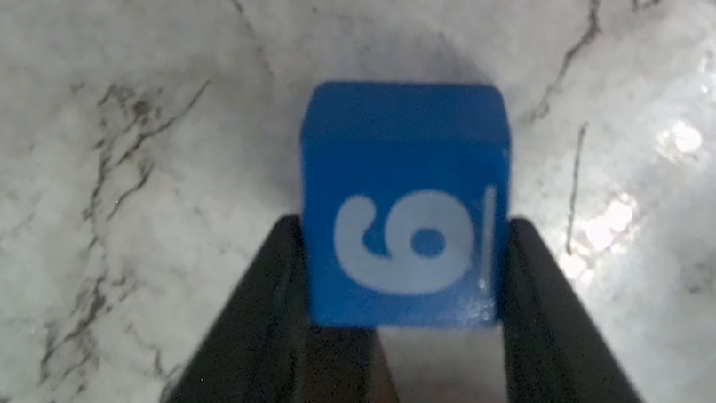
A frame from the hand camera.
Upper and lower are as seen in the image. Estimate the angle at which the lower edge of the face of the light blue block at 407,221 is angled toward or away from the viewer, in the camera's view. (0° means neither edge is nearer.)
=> 37 deg away from the viewer
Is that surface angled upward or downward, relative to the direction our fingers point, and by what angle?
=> 16 deg upward
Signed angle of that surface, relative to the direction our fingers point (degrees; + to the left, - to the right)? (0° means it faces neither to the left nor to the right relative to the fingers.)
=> 3
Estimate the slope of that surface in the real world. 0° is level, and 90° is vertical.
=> 5 deg
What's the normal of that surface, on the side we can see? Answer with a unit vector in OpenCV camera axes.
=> [-0.11, 0.58, -0.81]
